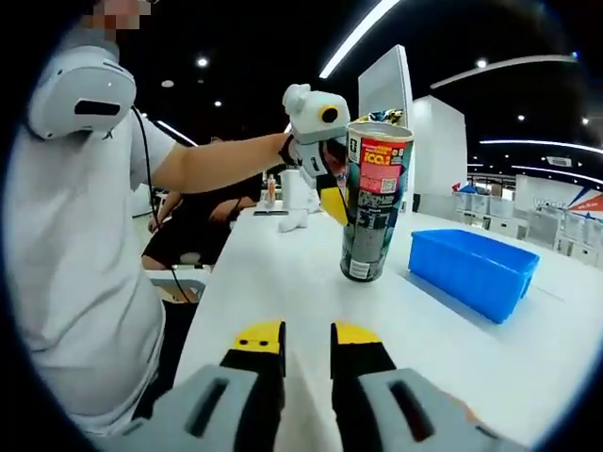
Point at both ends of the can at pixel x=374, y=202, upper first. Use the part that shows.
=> x=383, y=122 and x=358, y=281
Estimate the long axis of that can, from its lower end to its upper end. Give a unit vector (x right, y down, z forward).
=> [-0.08, -0.76, -0.64]
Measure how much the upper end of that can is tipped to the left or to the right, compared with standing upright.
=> Right by 5°.
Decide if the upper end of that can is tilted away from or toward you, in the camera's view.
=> Toward.
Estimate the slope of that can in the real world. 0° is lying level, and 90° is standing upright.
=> 61°.
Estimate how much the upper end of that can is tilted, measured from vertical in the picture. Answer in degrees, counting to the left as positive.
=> -9
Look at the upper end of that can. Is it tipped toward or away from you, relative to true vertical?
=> Toward.
